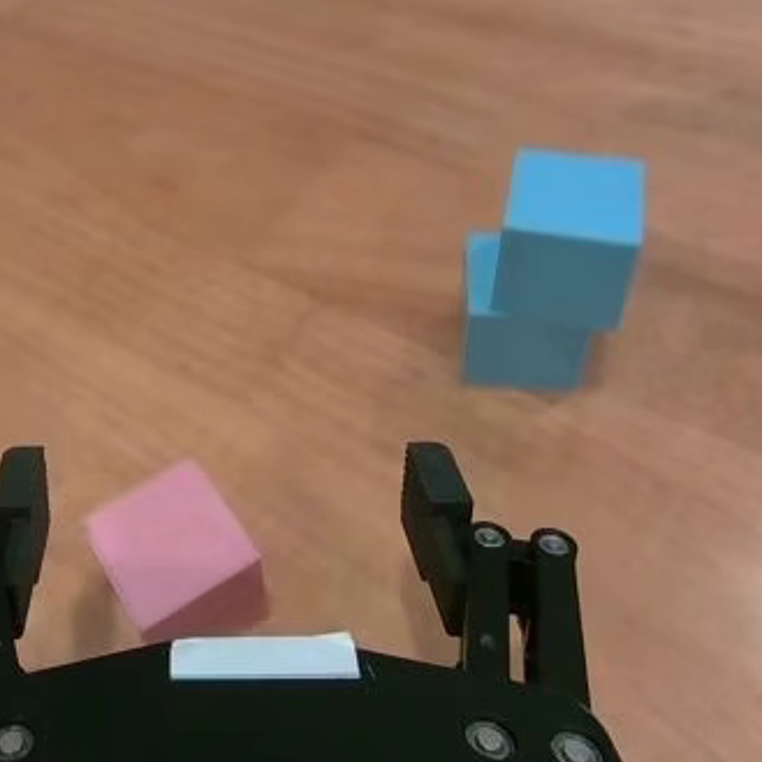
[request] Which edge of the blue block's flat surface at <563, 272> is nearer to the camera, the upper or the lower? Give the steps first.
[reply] Normal (right, down, forward): [-0.19, 0.78, -0.60]
Result: The upper edge.
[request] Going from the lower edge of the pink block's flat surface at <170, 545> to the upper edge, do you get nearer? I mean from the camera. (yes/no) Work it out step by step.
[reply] Normal (right, down, forward): [0.03, -0.58, -0.81]
Result: No.
